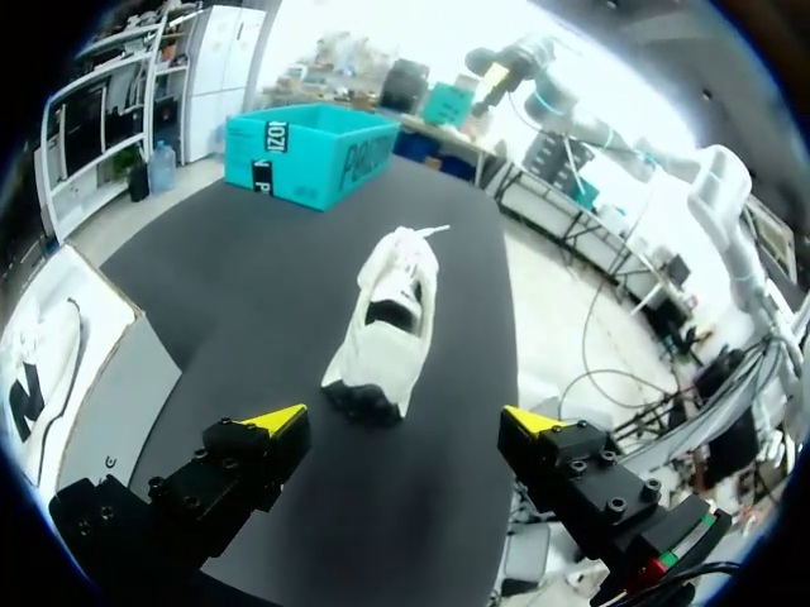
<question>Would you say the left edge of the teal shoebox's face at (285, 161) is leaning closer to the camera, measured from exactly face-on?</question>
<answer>no</answer>
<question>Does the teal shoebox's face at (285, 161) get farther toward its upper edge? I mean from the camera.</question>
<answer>no</answer>
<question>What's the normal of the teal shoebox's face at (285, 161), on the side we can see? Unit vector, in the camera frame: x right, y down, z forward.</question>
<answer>[-0.23, 0.66, -0.72]</answer>
